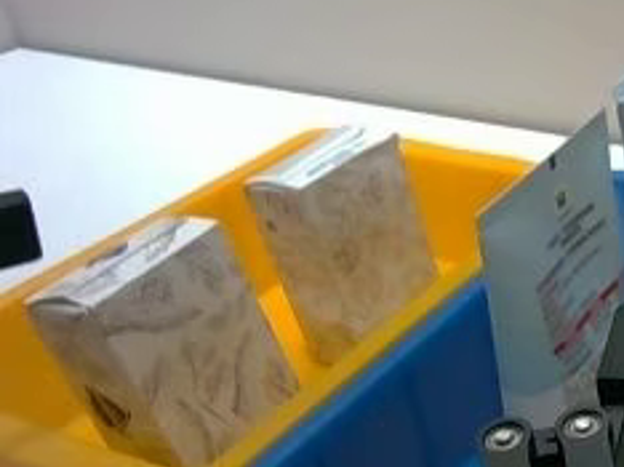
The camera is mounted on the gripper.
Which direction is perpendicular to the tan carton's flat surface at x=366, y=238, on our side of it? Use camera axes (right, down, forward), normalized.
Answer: [0.67, 0.17, -0.72]
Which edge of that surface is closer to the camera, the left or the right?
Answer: The left edge
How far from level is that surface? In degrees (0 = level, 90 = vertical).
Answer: 88 degrees
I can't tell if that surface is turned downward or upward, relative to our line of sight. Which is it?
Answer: Down
